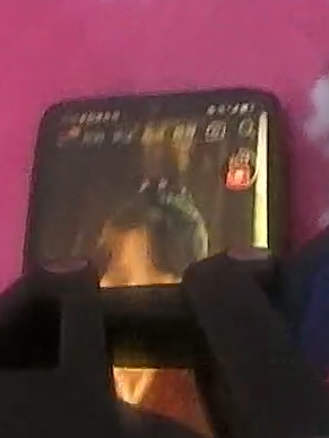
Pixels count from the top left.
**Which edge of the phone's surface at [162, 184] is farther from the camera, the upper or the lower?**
Upper.

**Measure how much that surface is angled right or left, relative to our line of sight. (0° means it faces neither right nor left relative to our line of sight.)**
22 deg left.

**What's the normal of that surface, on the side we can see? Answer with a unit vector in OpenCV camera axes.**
x=-0.36, y=-0.30, z=-0.88

